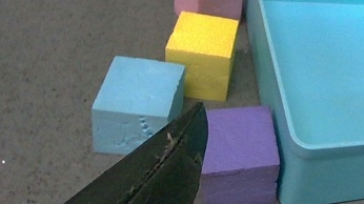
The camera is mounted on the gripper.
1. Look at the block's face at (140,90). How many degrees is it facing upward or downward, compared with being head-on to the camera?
42° up.
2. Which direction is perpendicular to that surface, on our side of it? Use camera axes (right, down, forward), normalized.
(0.01, -0.64, -0.76)
